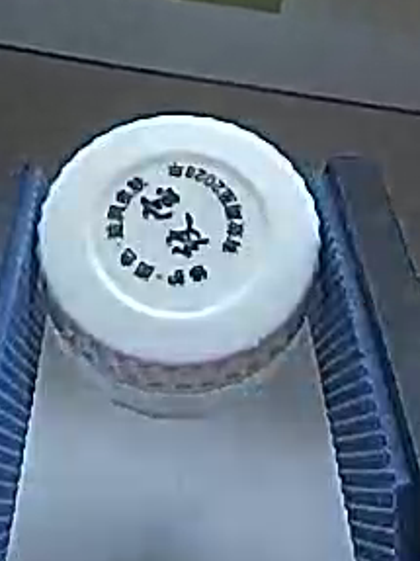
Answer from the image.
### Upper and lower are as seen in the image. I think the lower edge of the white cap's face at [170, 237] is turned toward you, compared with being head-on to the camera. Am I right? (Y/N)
Y

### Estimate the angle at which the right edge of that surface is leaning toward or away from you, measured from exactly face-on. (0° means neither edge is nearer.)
Toward by 2°

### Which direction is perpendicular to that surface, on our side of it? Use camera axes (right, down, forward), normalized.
x=-0.01, y=-0.29, z=-0.96

